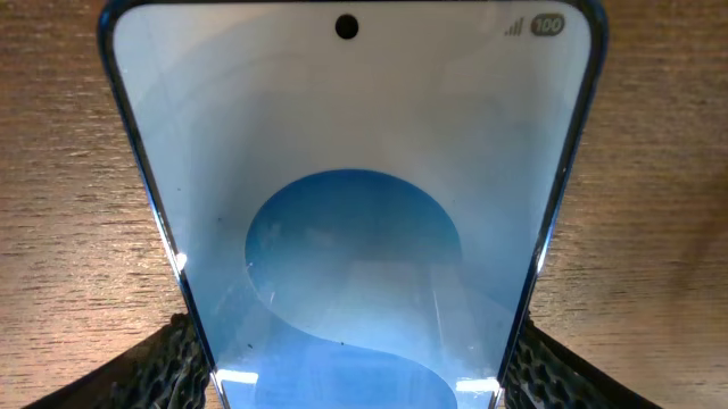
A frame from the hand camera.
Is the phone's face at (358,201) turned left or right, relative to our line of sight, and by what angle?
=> Left by 2°.
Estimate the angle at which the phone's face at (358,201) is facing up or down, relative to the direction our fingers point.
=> Down by 2°.
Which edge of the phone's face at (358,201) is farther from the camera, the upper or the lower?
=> Lower.
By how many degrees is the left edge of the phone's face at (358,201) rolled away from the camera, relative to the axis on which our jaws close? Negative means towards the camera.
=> 1
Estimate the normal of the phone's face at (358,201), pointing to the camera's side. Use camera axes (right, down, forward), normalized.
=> [-0.02, 0.47, -0.88]
